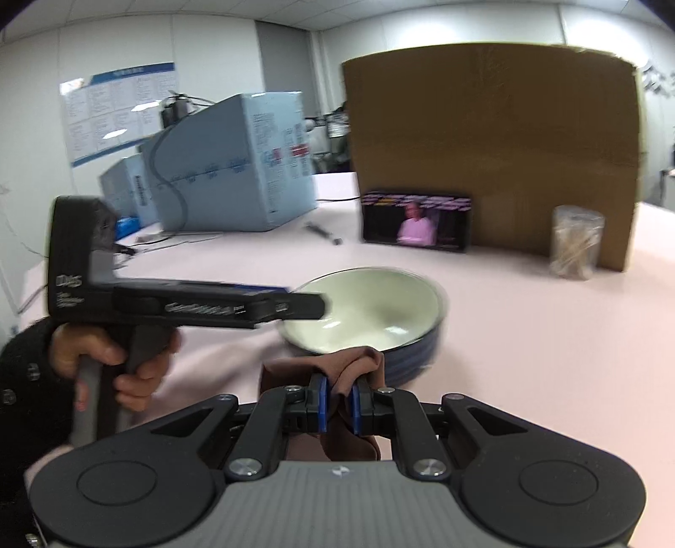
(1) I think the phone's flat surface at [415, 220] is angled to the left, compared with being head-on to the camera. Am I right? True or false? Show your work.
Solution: Normal (right, down, forward): x=-0.55, y=0.09, z=-0.83
Result: true
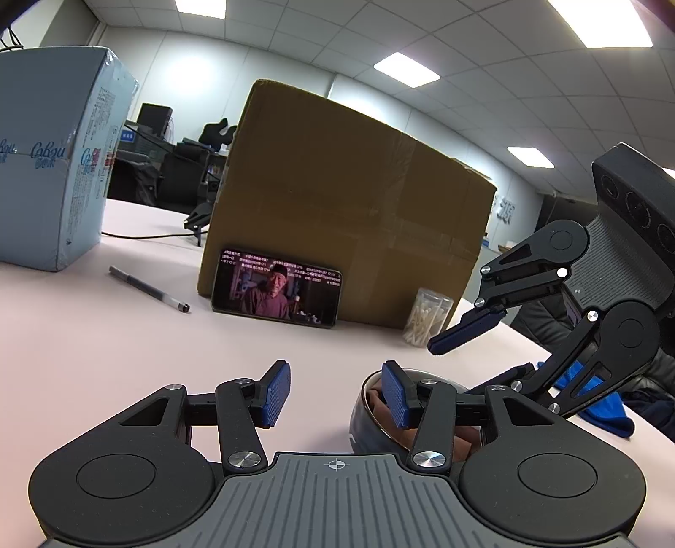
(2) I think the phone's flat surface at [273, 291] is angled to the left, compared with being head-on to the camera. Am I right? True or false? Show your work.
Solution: Normal (right, down, forward): x=0.43, y=-0.04, z=-0.90
Result: false
